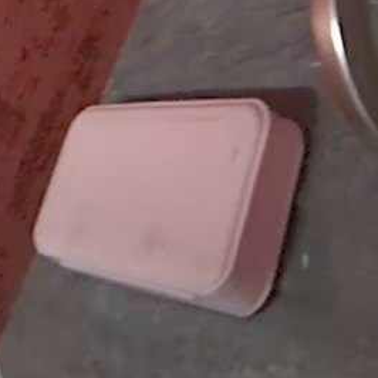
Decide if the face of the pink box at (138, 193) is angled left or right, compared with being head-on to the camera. left
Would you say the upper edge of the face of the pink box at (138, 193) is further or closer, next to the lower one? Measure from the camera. further
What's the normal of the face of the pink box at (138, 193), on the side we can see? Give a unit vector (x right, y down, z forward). (-0.76, -0.36, -0.53)
